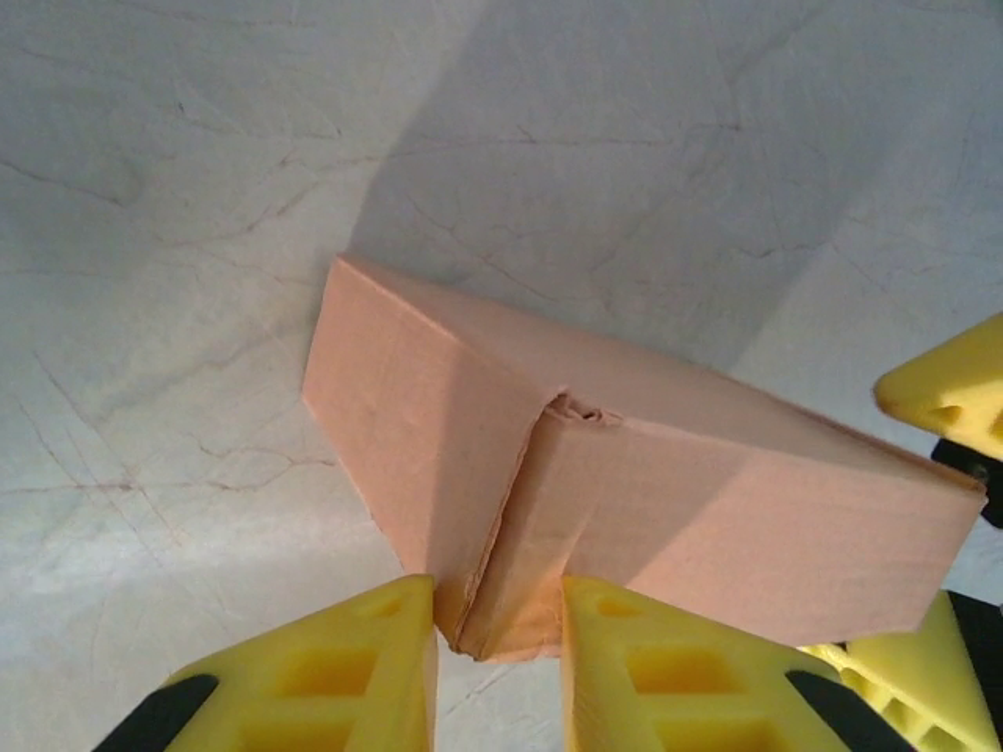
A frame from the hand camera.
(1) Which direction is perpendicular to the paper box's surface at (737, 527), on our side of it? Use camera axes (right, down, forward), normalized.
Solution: x=0.48, y=0.32, z=-0.82
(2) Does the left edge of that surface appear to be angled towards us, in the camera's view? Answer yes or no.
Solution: Yes.
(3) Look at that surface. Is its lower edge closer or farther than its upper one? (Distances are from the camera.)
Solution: Farther.
